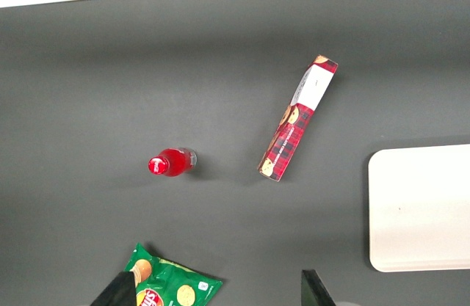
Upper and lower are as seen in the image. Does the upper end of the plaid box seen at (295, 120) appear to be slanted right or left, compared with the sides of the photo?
Right

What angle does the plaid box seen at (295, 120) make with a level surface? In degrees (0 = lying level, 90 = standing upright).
1°

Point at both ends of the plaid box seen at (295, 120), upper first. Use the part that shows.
(326, 57) and (267, 177)

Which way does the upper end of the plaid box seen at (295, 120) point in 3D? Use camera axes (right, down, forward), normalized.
[0.43, -0.90, 0.01]

